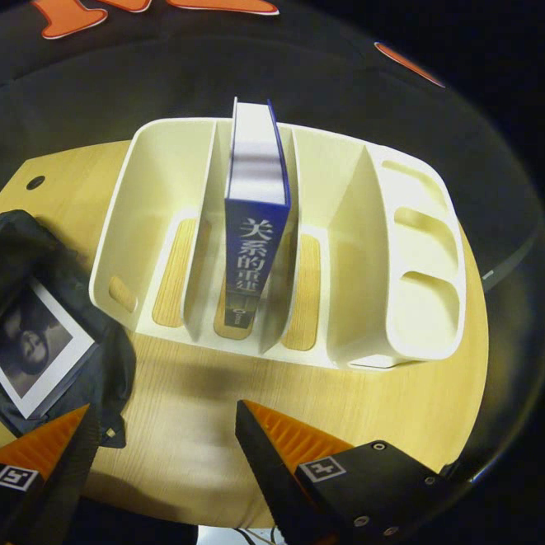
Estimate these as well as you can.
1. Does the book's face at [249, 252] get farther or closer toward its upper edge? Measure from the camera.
closer
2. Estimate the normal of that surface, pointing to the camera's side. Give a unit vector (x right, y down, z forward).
x=-0.09, y=0.85, z=-0.51
